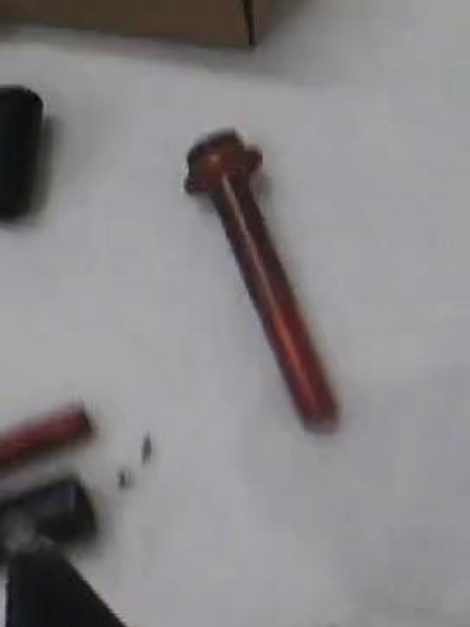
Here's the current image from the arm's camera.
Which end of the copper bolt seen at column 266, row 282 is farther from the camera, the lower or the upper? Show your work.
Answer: Ends: upper column 208, row 136; lower column 326, row 430
Axis, lower to upper (right, down, forward): [-0.34, -0.90, 0.27]
Result: upper
